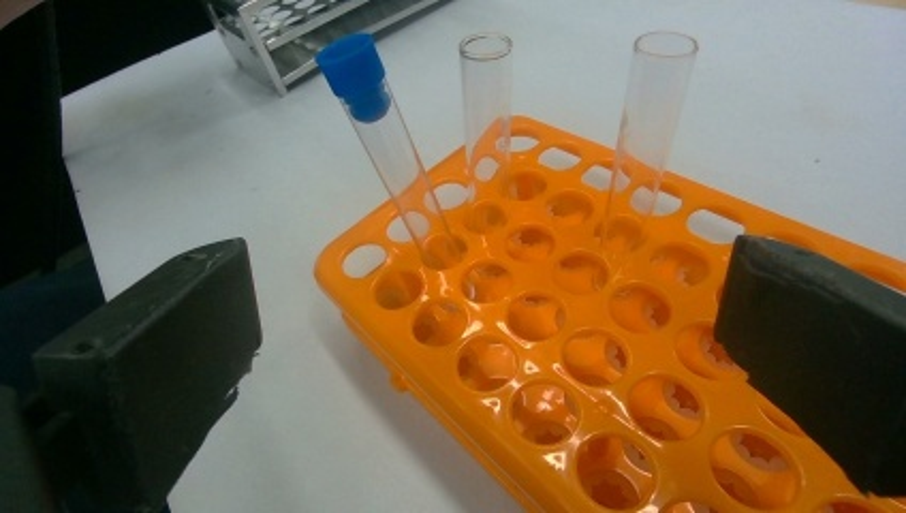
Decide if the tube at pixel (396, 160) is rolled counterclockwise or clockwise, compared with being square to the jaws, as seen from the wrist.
Counterclockwise
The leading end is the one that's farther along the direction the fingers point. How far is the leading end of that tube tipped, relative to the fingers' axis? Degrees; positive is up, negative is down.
-58
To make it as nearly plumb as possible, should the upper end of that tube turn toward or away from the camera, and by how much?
Turn it toward the camera by 1°
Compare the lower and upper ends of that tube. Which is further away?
Lower
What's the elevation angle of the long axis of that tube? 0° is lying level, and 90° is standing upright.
84°
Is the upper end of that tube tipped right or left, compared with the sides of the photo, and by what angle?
Left by 26°
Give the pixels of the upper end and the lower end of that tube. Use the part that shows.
(338, 39) and (447, 268)
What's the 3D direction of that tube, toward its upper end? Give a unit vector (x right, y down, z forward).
[-0.28, -0.62, -0.73]
